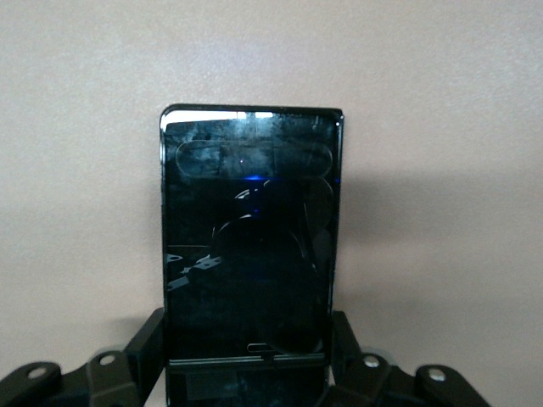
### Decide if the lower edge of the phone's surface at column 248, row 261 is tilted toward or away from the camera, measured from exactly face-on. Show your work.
Normal (right, down, forward): [0.06, 0.15, -0.99]
Result: away from the camera

